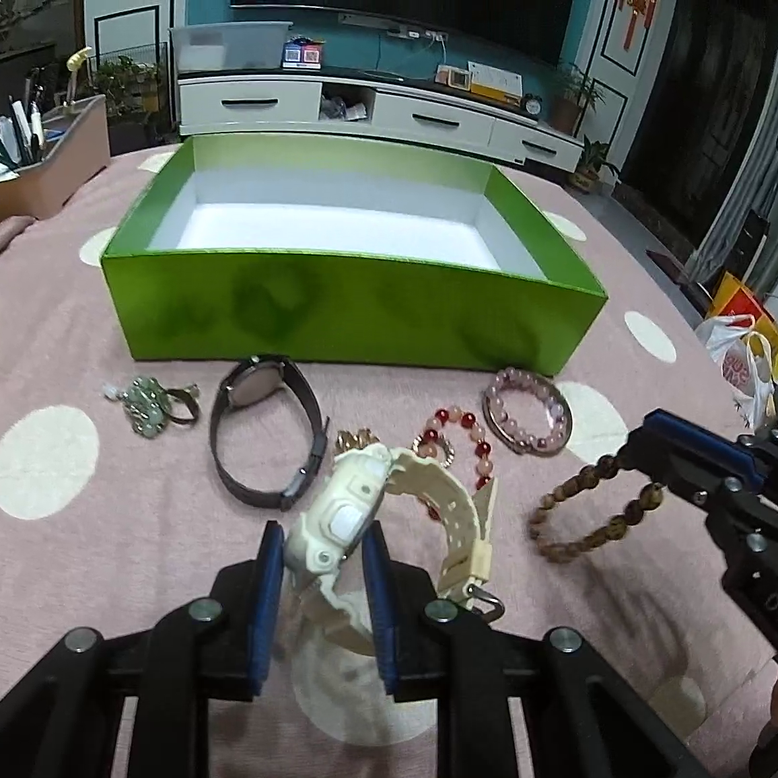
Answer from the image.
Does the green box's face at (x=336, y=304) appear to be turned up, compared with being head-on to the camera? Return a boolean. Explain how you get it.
Normal (right, down, forward): (0.13, 0.78, -0.62)
Result: False

